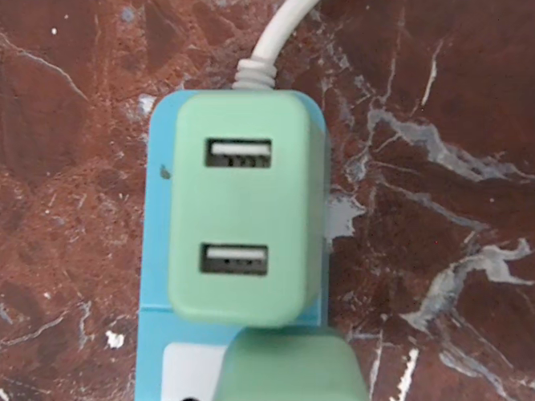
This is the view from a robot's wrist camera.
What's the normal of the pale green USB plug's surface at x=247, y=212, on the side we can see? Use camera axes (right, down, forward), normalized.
x=-0.16, y=-0.03, z=-0.99
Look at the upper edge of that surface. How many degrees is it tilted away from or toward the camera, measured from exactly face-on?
1 degree away from the camera
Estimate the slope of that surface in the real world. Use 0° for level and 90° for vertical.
1 degree
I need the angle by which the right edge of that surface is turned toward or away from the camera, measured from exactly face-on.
11 degrees toward the camera
